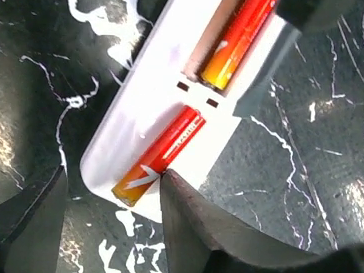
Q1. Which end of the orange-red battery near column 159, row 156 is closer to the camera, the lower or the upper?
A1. Upper

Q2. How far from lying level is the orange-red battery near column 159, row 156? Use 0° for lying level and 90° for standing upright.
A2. 7°

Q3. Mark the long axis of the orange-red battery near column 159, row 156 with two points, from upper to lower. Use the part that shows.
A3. column 199, row 111 and column 120, row 199

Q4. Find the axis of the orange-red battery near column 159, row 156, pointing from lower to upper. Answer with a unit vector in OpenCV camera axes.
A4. x=0.66, y=-0.74, z=-0.14

